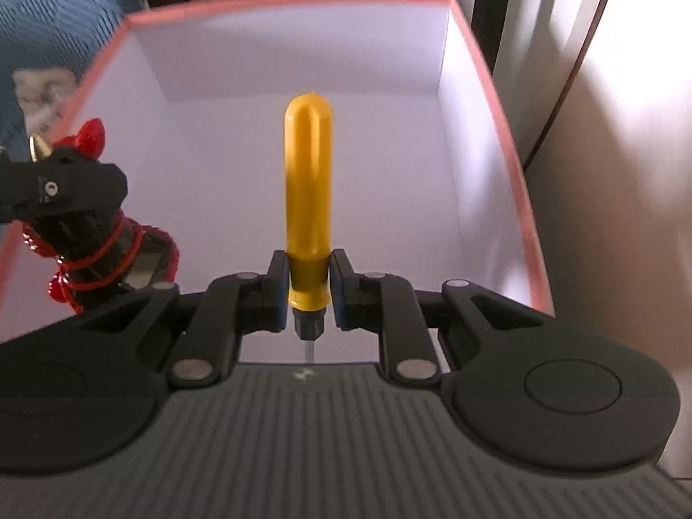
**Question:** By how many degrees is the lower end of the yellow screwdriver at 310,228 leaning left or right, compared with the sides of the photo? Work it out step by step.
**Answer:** Ends: lower 309,362; upper 309,93
Result: 0 degrees

